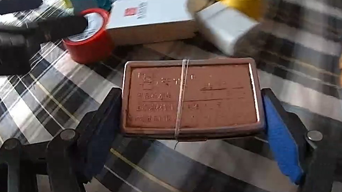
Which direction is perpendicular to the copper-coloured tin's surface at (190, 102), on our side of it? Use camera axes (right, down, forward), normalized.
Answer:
x=-0.11, y=-0.33, z=-0.94
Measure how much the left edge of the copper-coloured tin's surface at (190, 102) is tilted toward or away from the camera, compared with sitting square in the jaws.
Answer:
2° away
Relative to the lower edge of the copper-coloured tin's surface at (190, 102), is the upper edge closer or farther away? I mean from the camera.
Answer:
farther away
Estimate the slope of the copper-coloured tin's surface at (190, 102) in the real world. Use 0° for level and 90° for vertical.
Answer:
11°
